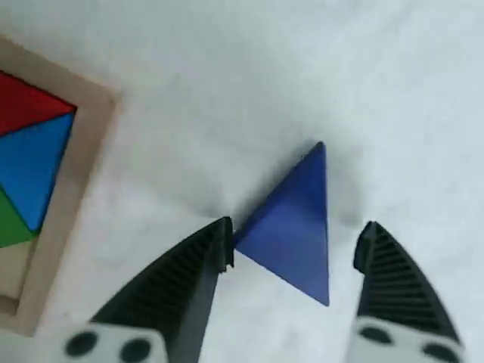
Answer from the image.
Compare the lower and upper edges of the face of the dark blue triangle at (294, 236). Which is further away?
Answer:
The lower edge
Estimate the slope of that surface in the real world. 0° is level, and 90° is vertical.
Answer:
1 deg
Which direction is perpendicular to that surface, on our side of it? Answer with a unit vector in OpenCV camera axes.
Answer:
x=-0.07, y=0.43, z=-0.90
